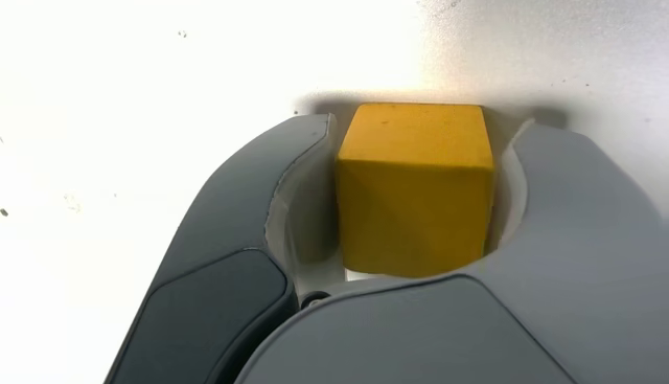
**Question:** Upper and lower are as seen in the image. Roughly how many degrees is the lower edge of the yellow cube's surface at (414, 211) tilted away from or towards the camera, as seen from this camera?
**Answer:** 31° away from the camera.

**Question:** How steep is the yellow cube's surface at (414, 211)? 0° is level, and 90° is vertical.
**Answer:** 5°.

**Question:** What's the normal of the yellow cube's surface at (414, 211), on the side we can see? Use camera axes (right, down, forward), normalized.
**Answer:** [-0.22, 0.47, -0.85]

